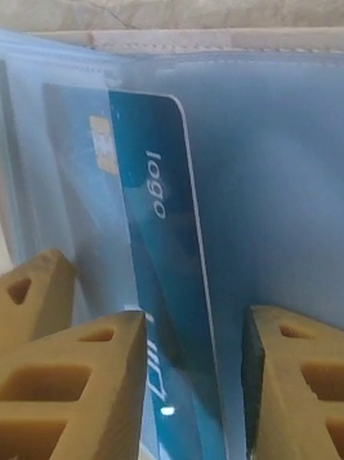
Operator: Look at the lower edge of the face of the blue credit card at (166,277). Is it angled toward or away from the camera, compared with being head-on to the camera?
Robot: Away.
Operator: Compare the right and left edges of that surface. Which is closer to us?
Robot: Right.
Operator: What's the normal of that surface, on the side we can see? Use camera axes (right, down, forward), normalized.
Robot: (-0.65, 0.34, -0.68)
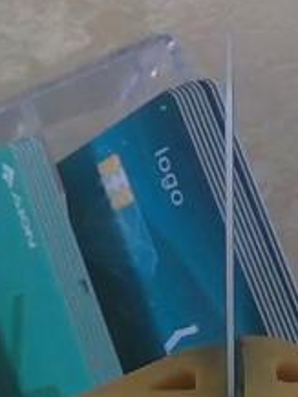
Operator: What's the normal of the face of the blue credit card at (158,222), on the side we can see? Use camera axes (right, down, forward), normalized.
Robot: (-0.63, 0.18, -0.75)
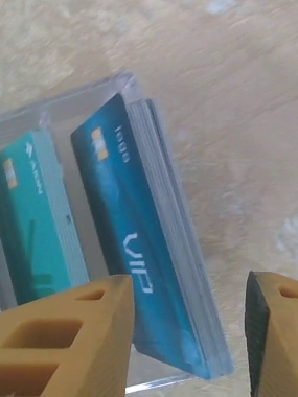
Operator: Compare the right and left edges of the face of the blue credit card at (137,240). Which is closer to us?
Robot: Right.
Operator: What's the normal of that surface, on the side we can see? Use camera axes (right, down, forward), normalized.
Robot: (-0.81, 0.25, -0.53)
